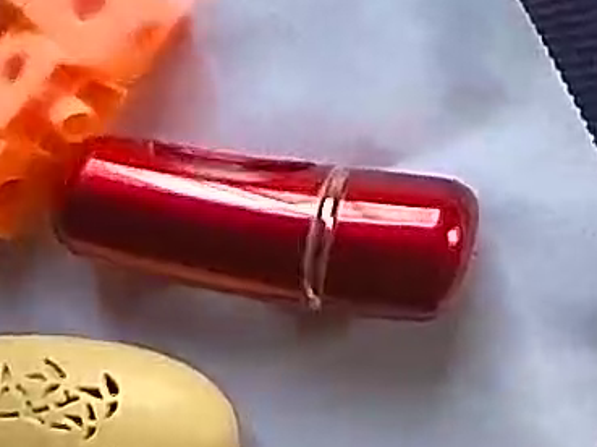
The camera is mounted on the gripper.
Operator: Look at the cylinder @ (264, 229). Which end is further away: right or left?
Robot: left
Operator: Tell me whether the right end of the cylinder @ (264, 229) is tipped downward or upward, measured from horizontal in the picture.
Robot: down
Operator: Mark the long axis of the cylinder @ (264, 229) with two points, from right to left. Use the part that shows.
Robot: (472, 257) and (59, 183)
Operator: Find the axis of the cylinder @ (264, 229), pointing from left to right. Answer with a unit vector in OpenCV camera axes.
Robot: (0.95, 0.20, -0.23)
